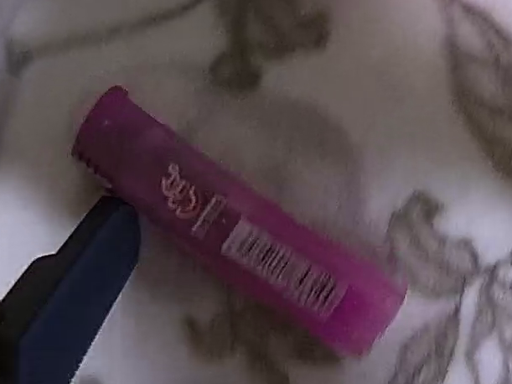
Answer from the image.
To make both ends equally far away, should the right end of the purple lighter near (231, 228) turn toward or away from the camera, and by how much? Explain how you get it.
Ends: right (386, 327); left (86, 114)
Axis, left to right (right, down, forward): x=0.81, y=0.56, z=-0.15
Result: turn it 10 degrees away from the camera
